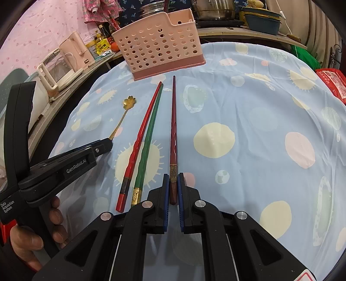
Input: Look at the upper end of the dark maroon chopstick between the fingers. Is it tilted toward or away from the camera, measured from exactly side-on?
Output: Away.
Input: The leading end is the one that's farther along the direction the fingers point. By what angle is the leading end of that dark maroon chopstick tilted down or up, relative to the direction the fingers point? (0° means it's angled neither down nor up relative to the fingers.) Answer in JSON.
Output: {"direction": "up", "degrees": 39}
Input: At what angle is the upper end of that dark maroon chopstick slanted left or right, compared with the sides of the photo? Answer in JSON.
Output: {"direction": "right", "degrees": 1}
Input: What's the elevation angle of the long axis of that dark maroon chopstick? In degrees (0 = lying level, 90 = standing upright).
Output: 2 degrees.
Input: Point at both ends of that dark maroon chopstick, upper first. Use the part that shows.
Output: (174, 75) and (173, 205)
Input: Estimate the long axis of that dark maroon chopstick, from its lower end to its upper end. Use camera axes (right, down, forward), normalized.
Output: (0.01, -0.78, 0.63)
